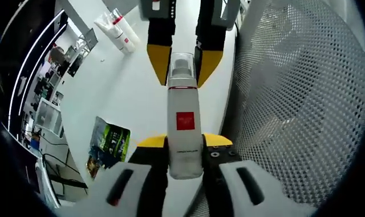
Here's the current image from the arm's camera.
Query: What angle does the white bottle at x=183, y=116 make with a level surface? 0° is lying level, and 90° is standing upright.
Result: 10 degrees
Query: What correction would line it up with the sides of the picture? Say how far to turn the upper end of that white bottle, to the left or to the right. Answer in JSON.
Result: {"turn": "right", "degrees": 2}
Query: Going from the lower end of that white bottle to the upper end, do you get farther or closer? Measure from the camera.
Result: Farther
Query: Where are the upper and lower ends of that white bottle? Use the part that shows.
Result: x=181, y=53 and x=185, y=178
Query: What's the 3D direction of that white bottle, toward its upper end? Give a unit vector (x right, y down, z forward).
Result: [-0.03, -0.97, 0.23]
